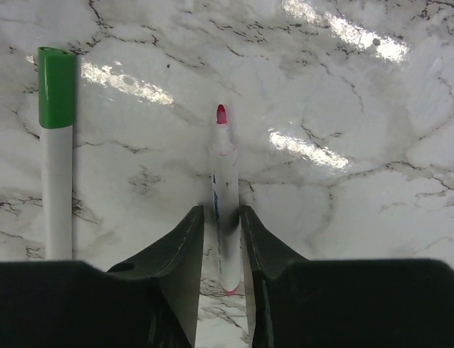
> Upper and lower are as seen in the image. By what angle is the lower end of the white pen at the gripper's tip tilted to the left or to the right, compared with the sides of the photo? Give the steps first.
Ends: lower <231, 295>; upper <220, 105>
Result: to the right by 3 degrees
